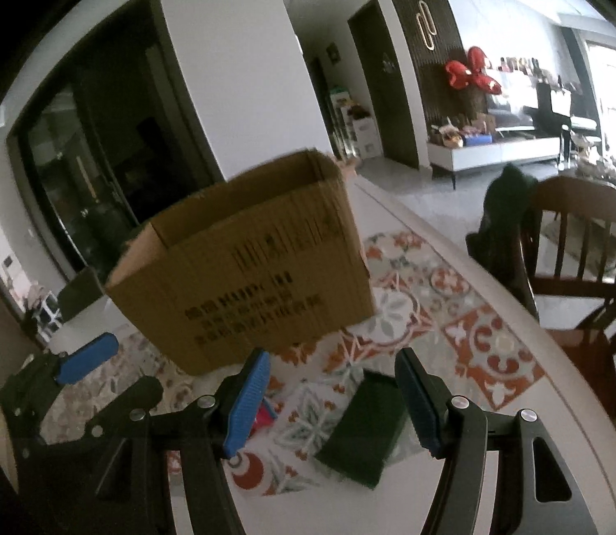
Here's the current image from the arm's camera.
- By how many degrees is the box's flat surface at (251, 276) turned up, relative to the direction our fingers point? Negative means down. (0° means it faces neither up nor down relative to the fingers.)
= -25
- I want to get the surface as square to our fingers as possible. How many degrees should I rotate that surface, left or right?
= turn it left by 15°
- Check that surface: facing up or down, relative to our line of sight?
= down
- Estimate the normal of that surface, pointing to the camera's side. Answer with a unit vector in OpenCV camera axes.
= (0.16, 0.58, -0.80)
